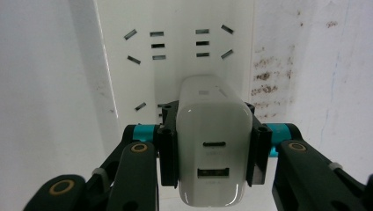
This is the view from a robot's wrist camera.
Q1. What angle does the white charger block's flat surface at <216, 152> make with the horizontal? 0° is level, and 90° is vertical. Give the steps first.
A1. Normal (right, down, forward): (0.05, 0.31, -0.95)
Up: (0.09, 0.34, -0.94)
Result: 3°

